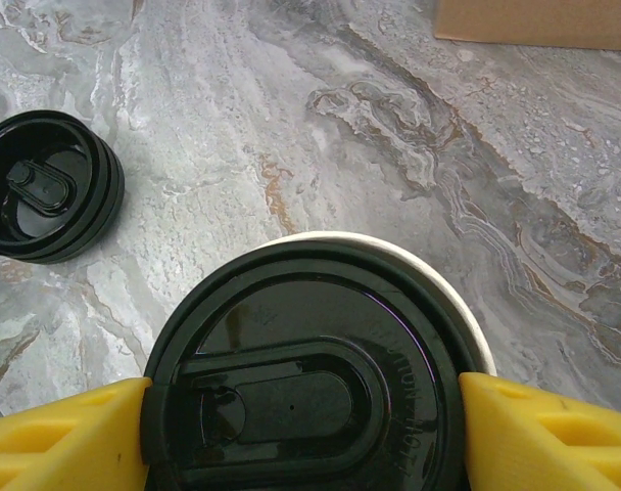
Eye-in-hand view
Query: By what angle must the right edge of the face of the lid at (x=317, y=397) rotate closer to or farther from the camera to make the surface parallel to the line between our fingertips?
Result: Turn it 7° farther from the camera.
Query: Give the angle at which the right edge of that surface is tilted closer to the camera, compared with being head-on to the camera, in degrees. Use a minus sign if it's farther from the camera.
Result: 5
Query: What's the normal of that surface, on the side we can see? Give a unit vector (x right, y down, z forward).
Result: [-0.11, -0.32, -0.94]
